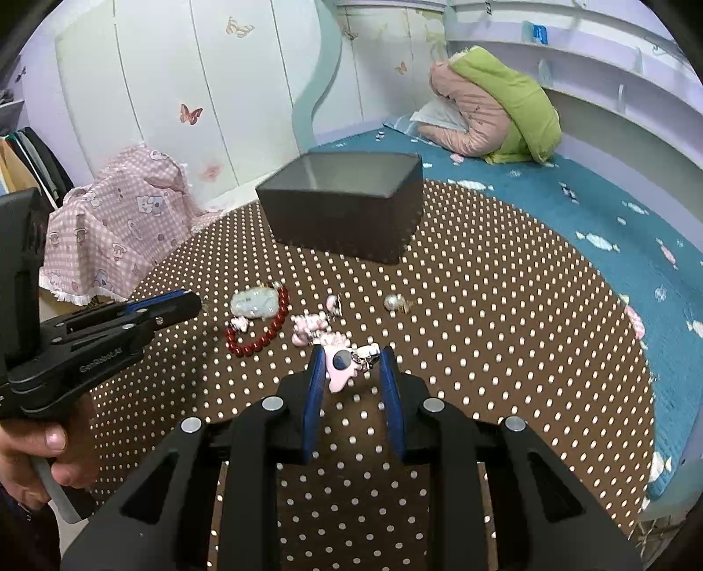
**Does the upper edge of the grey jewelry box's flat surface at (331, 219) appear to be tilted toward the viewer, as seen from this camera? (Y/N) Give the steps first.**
Normal (right, down, forward): [-0.44, 0.69, -0.57]
Result: Y

